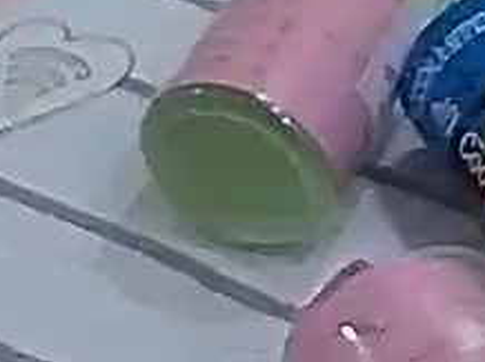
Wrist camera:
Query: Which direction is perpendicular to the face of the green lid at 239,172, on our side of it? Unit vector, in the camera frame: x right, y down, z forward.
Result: x=-0.42, y=0.58, z=-0.70
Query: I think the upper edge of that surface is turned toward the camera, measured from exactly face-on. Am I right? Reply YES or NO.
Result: YES
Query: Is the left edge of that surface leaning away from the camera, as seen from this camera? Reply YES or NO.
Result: YES
